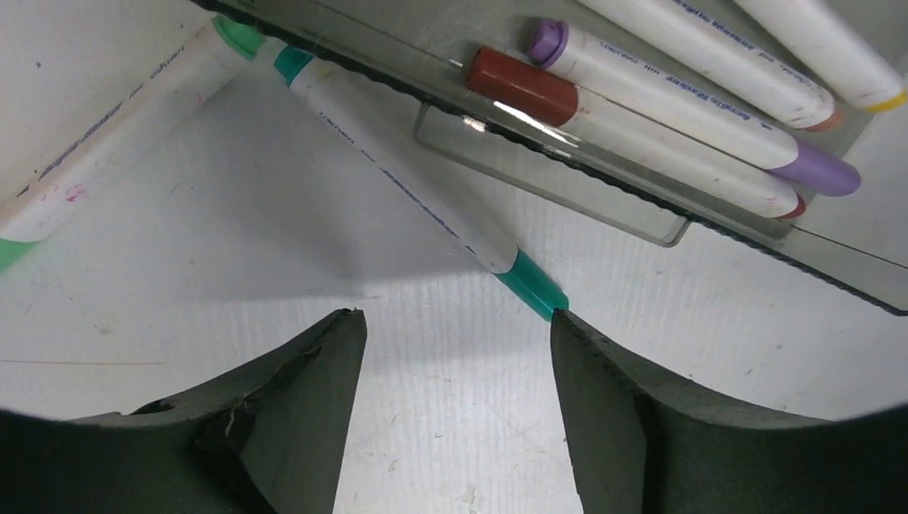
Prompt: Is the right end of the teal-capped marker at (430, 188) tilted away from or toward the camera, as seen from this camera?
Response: Away from the camera.

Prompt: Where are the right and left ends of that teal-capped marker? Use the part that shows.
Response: (562, 313) and (283, 50)

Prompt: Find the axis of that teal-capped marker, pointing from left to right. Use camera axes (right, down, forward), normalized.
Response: (0.70, 0.63, 0.33)

